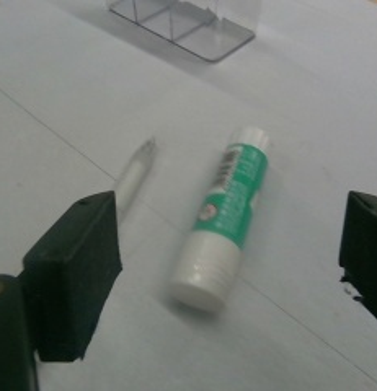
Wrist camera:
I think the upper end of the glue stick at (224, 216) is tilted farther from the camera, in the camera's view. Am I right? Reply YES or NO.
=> YES
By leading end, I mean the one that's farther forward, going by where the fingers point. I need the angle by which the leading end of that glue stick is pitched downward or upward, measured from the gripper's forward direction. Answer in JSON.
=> {"direction": "up", "degrees": 37}
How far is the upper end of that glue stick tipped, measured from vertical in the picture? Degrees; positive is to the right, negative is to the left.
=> 20
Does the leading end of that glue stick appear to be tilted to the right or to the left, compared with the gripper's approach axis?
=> Right
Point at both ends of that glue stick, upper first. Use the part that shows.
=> (255, 128) and (192, 306)
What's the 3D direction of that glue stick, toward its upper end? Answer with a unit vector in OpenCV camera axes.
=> x=0.34, y=-0.78, z=0.53
